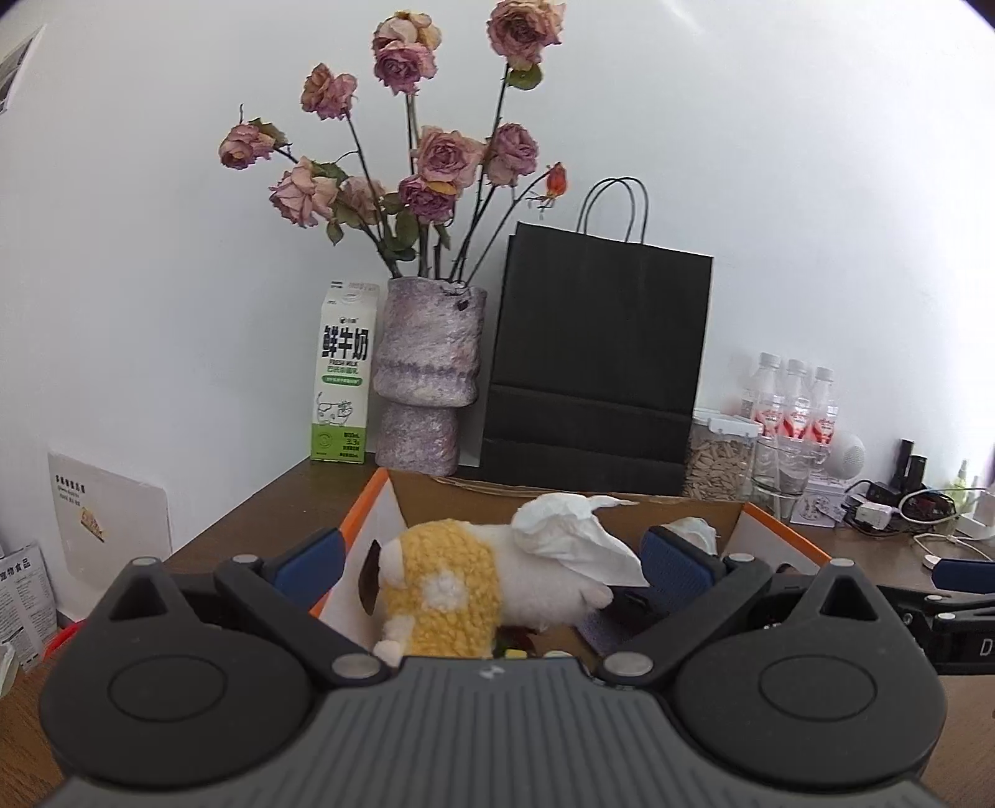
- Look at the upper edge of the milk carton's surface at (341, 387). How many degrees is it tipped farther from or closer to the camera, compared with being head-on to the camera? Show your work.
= Normal (right, down, forward): x=0.23, y=0.15, z=-0.96
Result: closer to the camera by 7°
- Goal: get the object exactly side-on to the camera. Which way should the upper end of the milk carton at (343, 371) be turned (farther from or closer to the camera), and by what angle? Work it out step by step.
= Ends: upper (352, 281); lower (337, 461)
Axis, lower to upper (right, down, forward): x=0.12, y=-0.99, z=-0.12
Result: turn it farther from the camera by 5°
